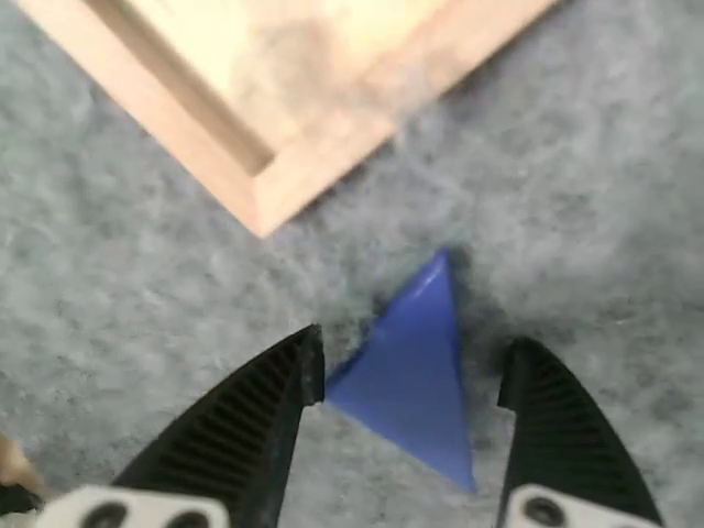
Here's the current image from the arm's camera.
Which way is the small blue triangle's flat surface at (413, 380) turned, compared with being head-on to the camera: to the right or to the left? To the left
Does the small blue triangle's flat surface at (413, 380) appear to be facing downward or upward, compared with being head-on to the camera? Downward
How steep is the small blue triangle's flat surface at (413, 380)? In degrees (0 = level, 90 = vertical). 5 degrees
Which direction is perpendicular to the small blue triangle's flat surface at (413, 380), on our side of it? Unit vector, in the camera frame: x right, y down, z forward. (-0.23, 0.47, -0.85)
